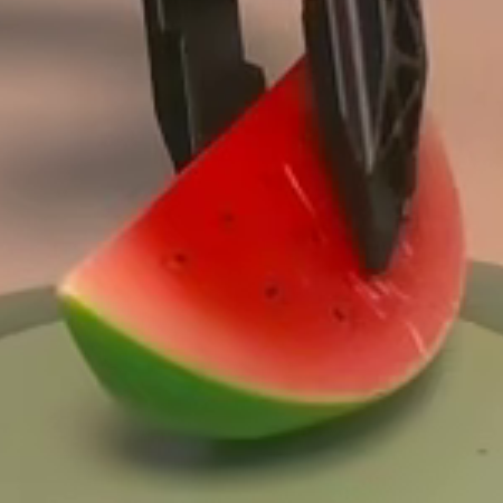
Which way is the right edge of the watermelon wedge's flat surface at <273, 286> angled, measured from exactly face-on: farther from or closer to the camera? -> farther from the camera
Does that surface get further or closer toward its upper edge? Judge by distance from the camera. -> further
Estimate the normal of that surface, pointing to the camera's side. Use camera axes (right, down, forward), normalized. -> (0.62, -0.30, -0.72)
